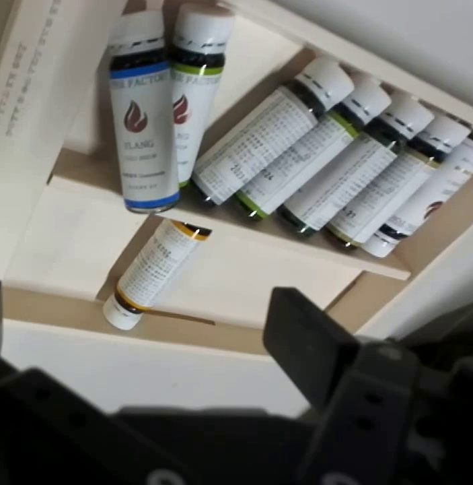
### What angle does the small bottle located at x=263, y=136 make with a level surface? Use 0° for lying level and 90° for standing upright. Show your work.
Ends: right x=342, y=68; left x=195, y=194
Axis, left to right (right, down, forward): x=0.76, y=-0.64, z=-0.10
Up: x=0.43, y=0.62, z=-0.65
Result: 1 degree.

